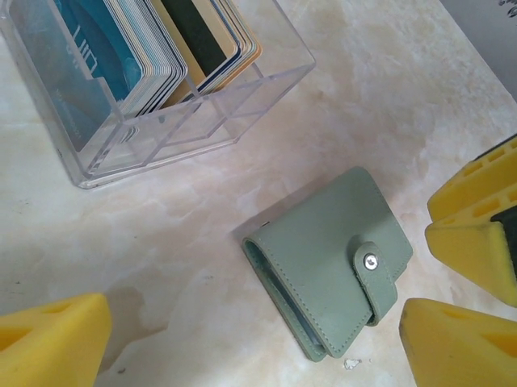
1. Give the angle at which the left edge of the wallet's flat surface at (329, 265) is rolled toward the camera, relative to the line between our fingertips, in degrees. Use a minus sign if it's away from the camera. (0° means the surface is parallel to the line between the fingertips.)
28
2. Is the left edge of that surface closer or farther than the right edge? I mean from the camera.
Closer.
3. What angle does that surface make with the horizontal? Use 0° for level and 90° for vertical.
2 deg.
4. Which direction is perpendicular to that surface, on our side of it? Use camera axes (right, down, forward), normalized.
(0.47, -0.36, -0.80)
